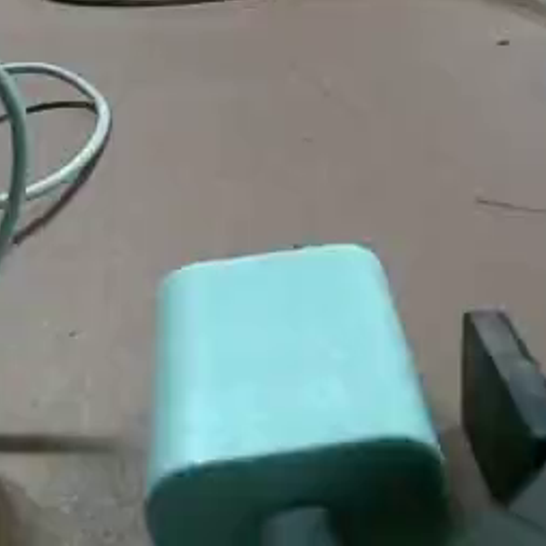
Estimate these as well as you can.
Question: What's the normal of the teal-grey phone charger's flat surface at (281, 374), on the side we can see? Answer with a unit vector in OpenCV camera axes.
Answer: [-0.08, -0.74, -0.66]

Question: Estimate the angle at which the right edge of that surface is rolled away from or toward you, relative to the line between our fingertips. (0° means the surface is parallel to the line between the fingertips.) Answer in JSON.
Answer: {"direction": "toward", "degrees": 4}

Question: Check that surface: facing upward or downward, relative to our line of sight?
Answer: up

